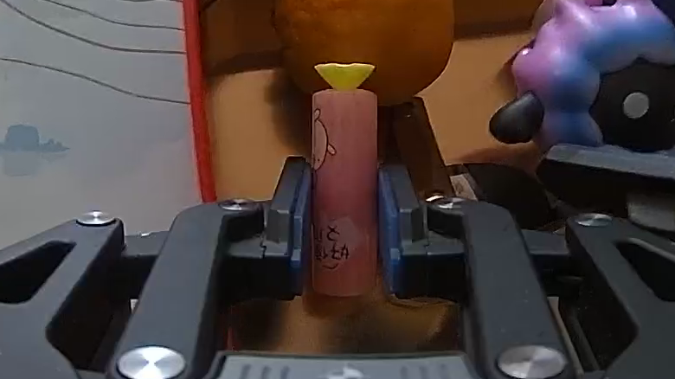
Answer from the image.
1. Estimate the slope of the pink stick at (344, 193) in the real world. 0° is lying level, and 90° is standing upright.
13 degrees
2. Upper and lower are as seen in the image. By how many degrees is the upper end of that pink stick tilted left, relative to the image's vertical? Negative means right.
0
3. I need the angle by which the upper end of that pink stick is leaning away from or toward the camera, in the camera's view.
away from the camera by 5 degrees
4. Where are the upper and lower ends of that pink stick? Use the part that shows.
(344, 89) and (345, 296)
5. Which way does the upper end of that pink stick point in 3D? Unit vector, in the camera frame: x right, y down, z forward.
[0.00, -1.00, 0.09]
